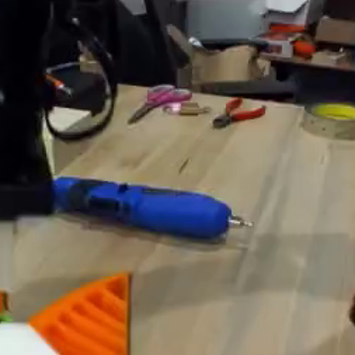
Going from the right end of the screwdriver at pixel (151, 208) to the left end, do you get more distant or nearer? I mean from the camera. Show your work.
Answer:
Ends: left (52, 190); right (251, 227)
Axis, right to left (right, down, forward): x=-0.95, y=-0.16, z=0.28
Result: More distant.
